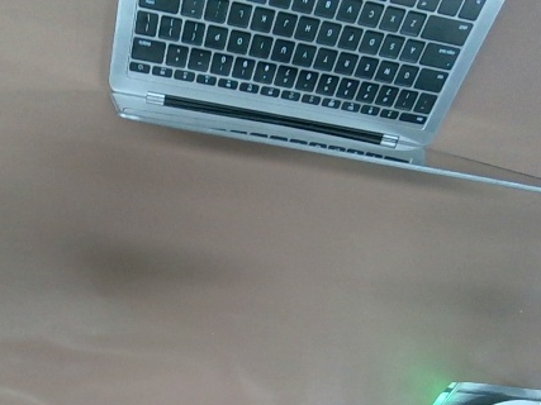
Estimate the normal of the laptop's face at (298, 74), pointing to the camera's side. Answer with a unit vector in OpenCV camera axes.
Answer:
x=0.28, y=0.41, z=-0.87
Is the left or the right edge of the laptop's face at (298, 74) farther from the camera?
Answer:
right
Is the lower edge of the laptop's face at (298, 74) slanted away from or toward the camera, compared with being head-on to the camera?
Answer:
away
